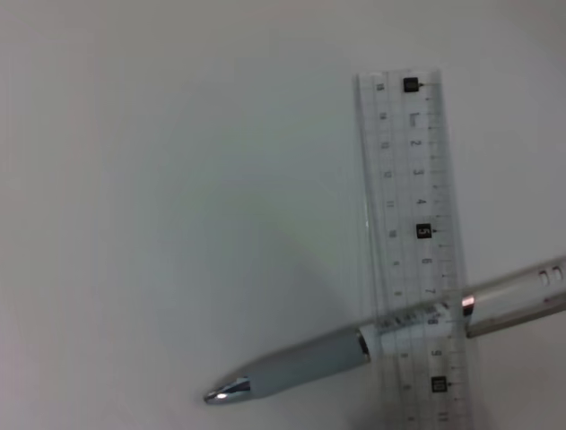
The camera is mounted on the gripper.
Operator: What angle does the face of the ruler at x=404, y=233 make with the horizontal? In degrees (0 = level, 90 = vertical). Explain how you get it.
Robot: Normal (right, down, forward): (0.11, -0.04, -0.99)
Up: (0.09, 0.03, -1.00)
Result: 4 deg
